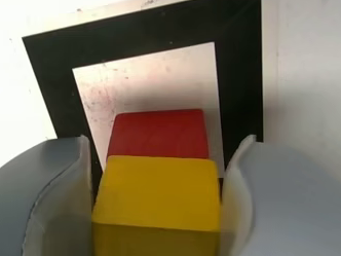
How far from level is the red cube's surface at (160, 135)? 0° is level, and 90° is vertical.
89 deg
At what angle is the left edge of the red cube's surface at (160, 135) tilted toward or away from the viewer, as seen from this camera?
Away by 6 deg
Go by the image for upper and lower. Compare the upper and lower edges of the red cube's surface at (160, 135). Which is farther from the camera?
Upper
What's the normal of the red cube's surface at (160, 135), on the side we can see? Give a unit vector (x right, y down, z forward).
x=-0.05, y=-0.86, z=-0.51
